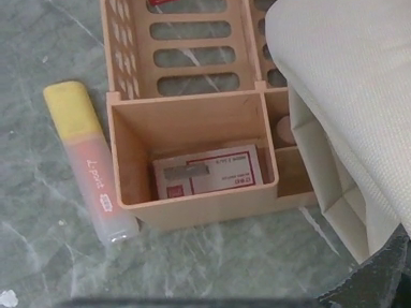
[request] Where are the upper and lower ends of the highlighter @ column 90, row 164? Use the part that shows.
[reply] column 63, row 82 and column 115, row 241
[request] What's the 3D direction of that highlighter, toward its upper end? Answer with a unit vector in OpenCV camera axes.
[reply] x=-0.28, y=-0.92, z=0.28
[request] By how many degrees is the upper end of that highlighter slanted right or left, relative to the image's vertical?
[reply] Left by 18 deg.
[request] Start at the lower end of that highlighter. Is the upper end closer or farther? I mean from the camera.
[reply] Farther.
